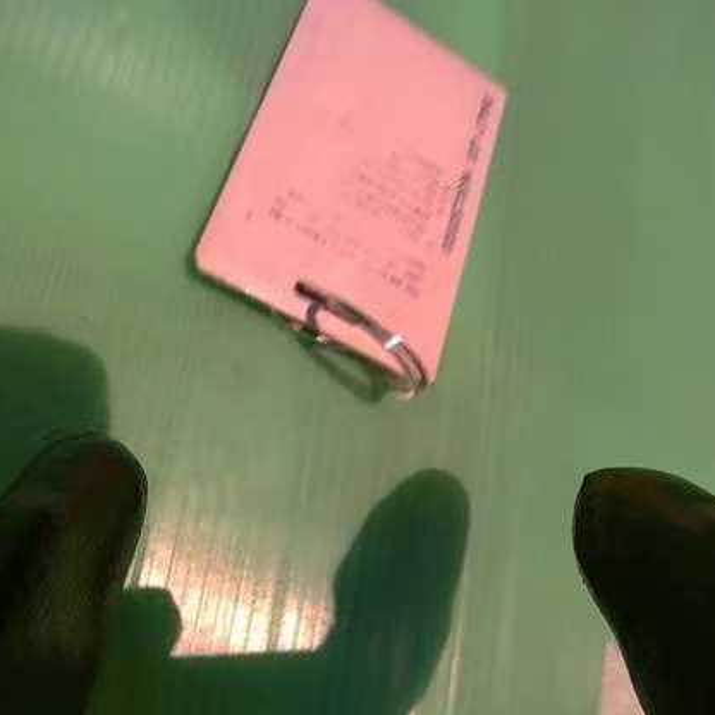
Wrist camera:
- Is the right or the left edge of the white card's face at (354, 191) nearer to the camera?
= the left edge
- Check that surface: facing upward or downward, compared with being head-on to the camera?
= upward
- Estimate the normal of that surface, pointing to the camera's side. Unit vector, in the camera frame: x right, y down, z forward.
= [0.47, -0.25, -0.85]
